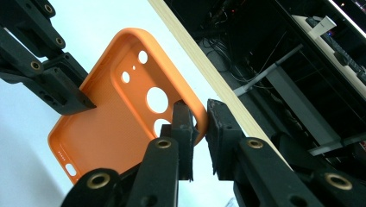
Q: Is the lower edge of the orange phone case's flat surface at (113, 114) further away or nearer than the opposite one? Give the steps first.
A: Normal (right, down, forward): (-0.35, 0.29, -0.89)
Result: Further away.
